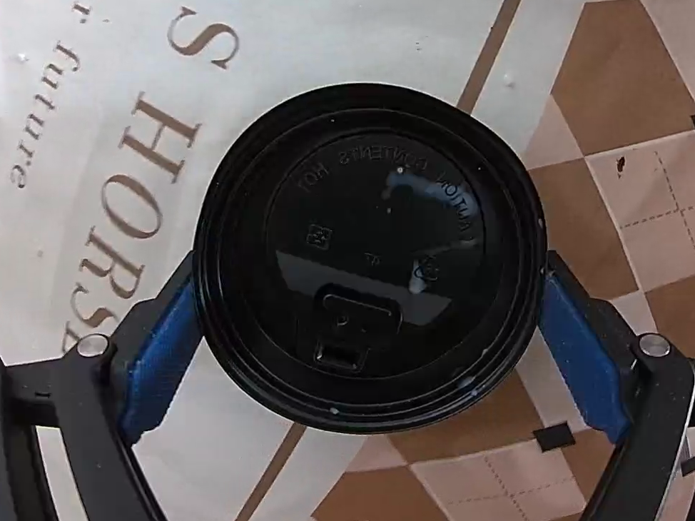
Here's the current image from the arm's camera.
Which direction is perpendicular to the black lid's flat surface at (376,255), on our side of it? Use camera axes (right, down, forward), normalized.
(-0.08, 0.16, -0.98)
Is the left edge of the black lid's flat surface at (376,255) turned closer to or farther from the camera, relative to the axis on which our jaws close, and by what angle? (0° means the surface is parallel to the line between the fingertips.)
2 degrees farther from the camera.
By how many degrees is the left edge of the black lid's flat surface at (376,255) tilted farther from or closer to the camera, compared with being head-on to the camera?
1 degree farther from the camera.
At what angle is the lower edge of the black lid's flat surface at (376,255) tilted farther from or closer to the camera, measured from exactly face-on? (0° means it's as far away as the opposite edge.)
8 degrees farther from the camera.
